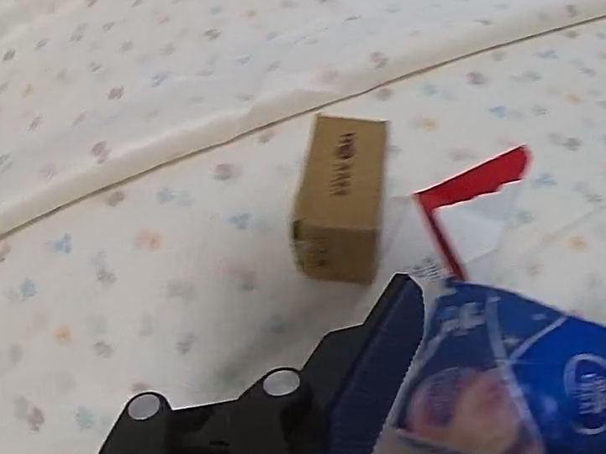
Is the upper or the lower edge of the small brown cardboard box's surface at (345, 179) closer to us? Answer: lower
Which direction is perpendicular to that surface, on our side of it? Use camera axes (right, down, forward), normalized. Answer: (-0.04, -0.55, -0.83)
